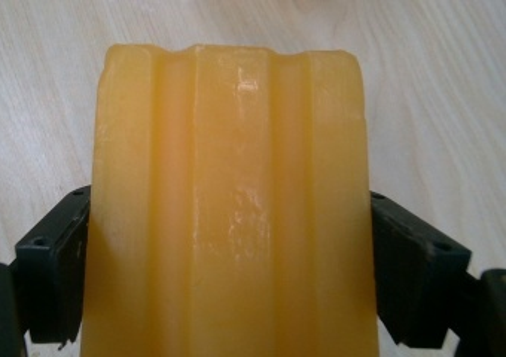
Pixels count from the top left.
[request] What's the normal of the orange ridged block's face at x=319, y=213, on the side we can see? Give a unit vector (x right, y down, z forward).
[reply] (0.20, -0.12, -0.97)
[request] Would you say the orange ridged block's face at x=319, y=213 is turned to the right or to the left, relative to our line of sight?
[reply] Right.
